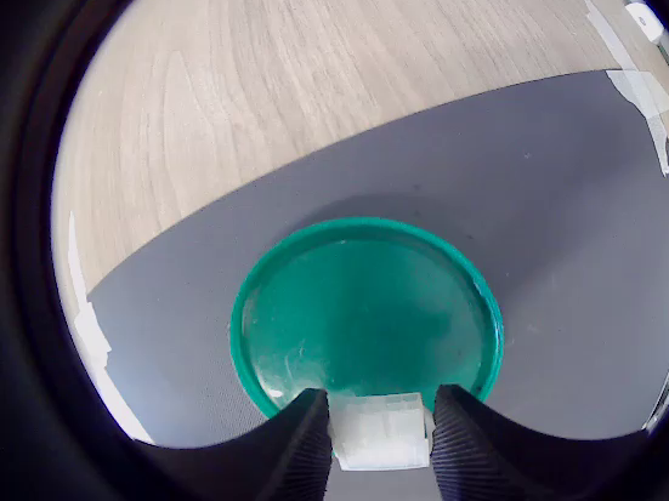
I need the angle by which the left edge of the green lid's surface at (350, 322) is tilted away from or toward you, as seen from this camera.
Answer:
away by 2 deg
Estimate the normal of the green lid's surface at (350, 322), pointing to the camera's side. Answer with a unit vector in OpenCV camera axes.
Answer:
[-0.08, 0.07, -0.99]
